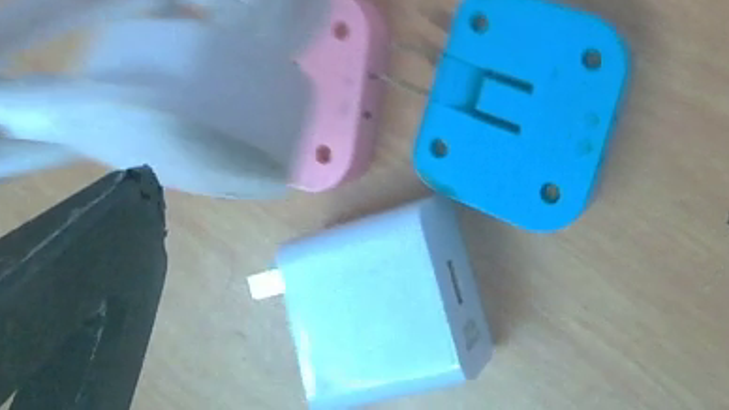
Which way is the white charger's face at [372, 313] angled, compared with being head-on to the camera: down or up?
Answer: Down.
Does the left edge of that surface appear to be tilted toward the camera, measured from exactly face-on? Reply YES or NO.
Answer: NO
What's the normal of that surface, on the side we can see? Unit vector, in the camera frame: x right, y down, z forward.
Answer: (-0.44, 0.13, -0.89)
